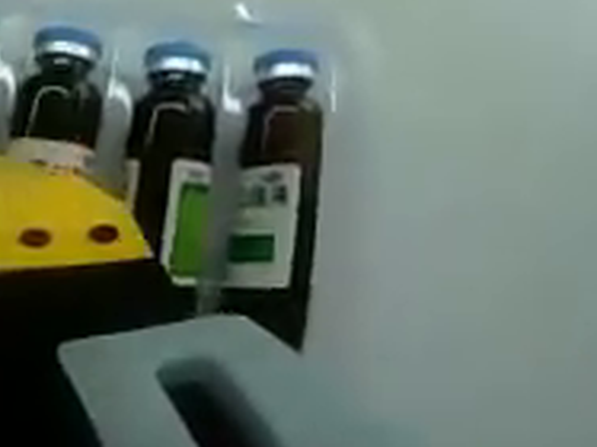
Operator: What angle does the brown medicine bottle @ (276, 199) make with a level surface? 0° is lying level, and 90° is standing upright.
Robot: 6°
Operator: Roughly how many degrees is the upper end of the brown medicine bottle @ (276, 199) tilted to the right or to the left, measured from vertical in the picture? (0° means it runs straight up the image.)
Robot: 5° to the right
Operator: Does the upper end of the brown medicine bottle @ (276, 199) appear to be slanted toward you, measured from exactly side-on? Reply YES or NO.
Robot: NO
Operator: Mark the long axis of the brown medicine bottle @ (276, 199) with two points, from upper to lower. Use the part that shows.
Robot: (284, 49) and (256, 346)
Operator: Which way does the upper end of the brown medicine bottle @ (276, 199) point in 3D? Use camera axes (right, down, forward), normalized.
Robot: (0.03, -0.98, 0.21)
